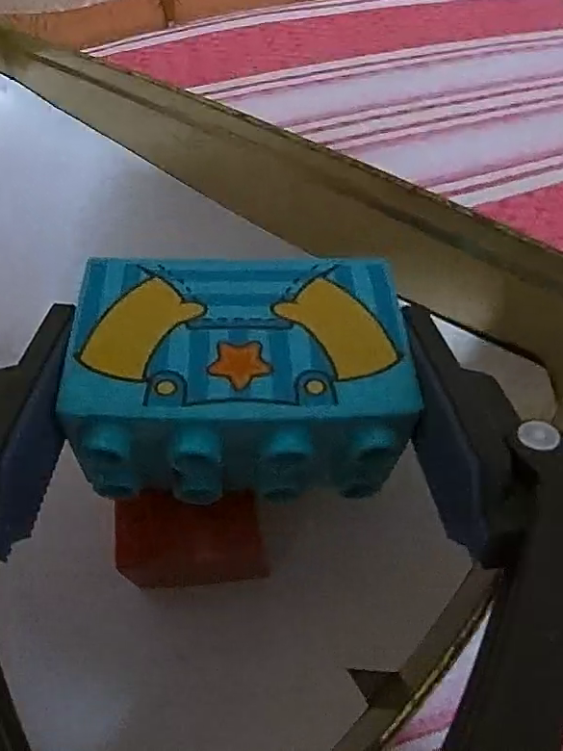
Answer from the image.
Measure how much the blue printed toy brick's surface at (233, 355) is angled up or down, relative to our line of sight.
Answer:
Up by 31°.
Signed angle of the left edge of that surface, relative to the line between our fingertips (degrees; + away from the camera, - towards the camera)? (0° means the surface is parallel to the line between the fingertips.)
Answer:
-1
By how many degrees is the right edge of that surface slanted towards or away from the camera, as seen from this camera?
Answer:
Away from the camera by 1°.
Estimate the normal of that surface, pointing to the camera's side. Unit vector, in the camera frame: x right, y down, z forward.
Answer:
x=0.08, y=-0.48, z=-0.87
